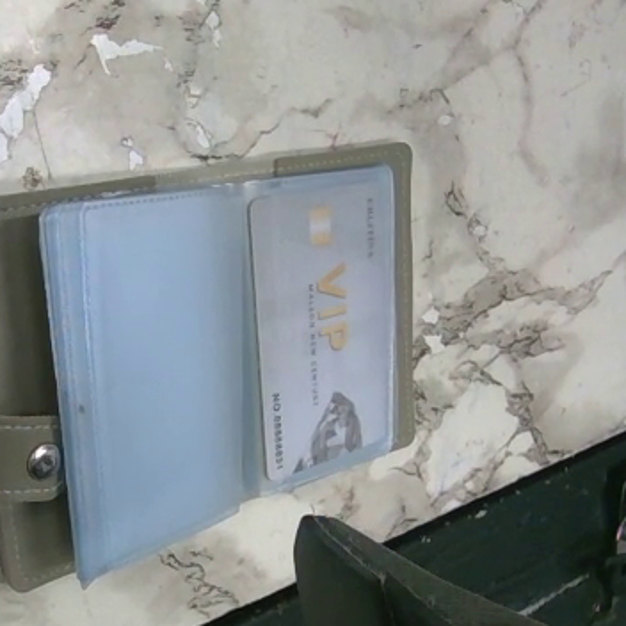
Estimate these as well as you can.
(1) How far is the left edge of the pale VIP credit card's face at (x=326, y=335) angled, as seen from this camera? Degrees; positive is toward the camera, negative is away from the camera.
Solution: 47
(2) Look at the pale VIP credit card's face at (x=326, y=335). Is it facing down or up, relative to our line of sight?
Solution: down
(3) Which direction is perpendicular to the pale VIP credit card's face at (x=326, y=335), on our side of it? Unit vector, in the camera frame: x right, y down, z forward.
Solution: x=0.71, y=0.10, z=-0.69
